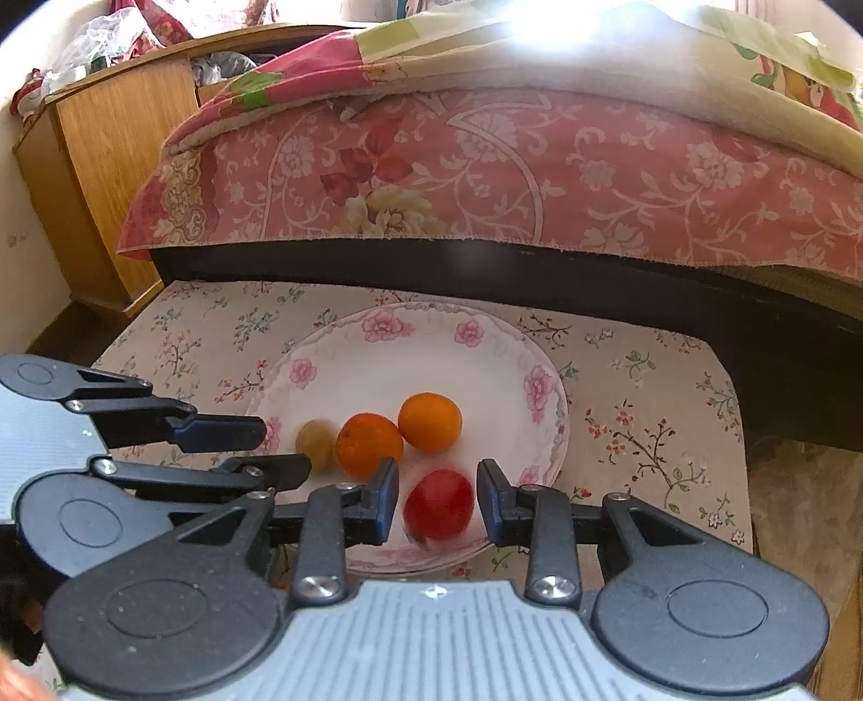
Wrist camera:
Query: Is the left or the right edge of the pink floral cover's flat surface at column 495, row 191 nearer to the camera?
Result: the right edge
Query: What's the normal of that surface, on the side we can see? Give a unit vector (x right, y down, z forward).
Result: (-0.36, 0.36, -0.86)
